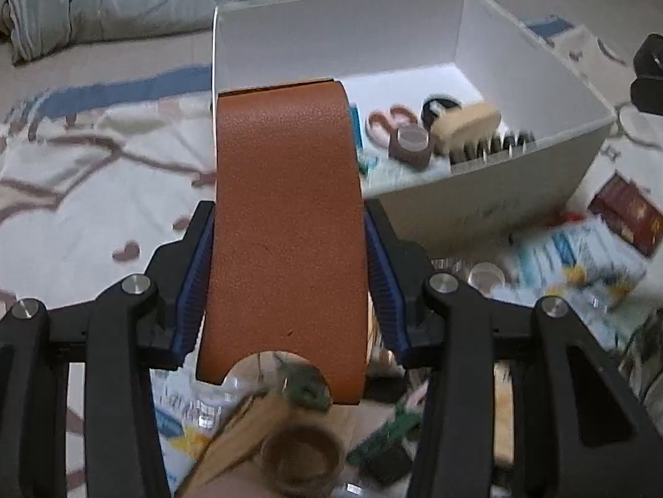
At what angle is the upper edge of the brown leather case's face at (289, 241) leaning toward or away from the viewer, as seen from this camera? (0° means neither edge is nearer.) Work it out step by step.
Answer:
Normal (right, down, forward): x=0.09, y=-0.10, z=-0.99
Result: 7° away
